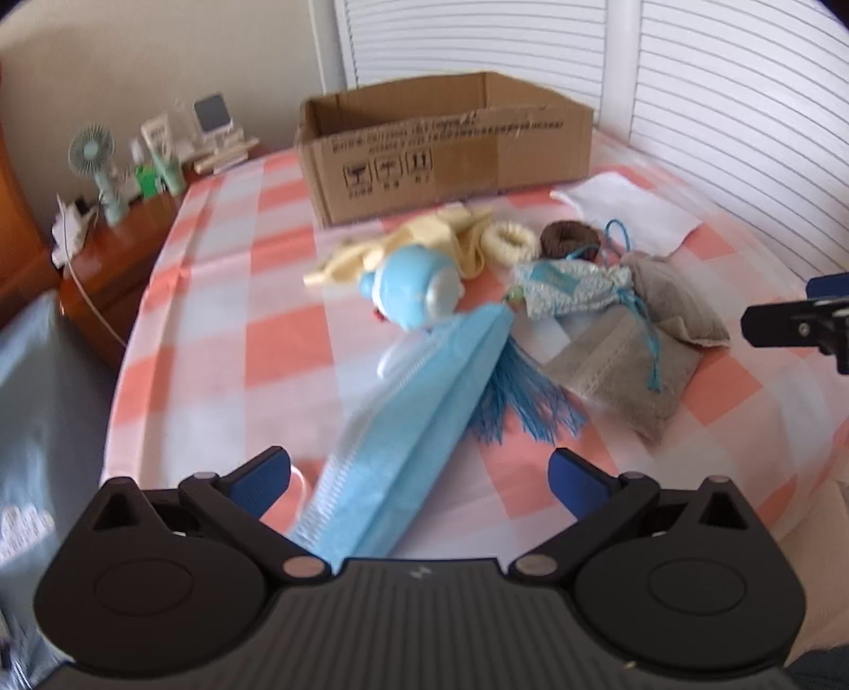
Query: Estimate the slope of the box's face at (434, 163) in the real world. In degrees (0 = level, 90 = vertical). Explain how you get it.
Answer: Normal (right, down, forward): x=0.27, y=0.71, z=-0.65
Up: x=-0.09, y=-0.67, z=-0.74
Result: 89°
